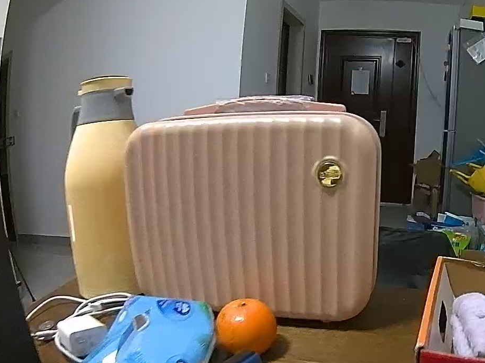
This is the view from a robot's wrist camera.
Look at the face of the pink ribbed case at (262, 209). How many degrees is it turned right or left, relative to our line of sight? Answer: 18 deg left
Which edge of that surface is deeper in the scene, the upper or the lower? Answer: lower
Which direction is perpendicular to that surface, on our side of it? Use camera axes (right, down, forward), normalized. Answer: (-0.35, 0.14, -0.93)
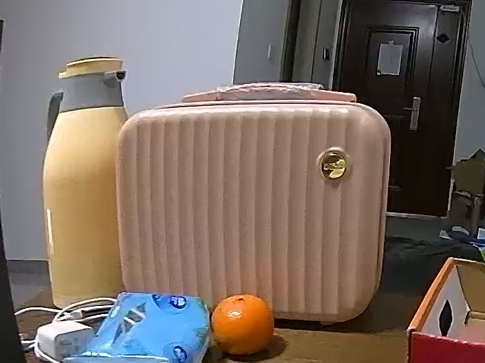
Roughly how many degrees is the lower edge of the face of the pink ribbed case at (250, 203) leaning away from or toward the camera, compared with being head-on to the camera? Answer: 10 deg away
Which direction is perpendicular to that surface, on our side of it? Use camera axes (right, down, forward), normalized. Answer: (-0.33, 0.13, -0.94)
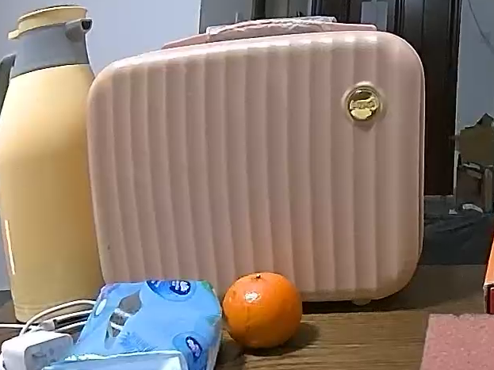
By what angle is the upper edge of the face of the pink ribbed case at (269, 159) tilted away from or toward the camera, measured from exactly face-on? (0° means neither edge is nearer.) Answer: 7 deg toward
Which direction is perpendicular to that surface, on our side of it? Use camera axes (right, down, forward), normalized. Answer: (-0.26, 0.16, -0.95)
